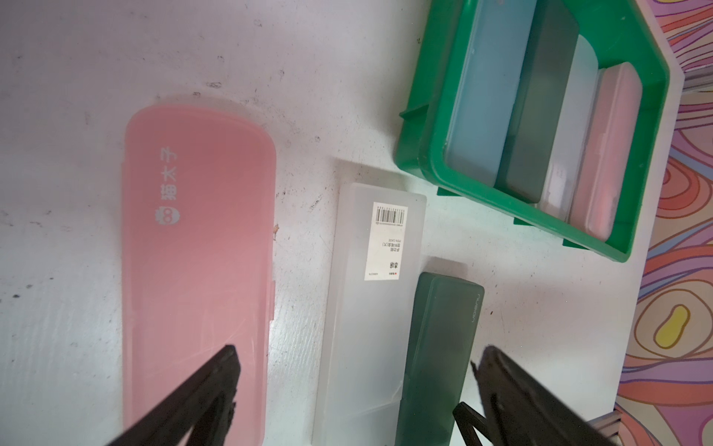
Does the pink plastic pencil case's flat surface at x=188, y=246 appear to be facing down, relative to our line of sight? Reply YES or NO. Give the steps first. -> Normal (right, down, forward): x=0.51, y=0.17, z=-0.84
Result: YES
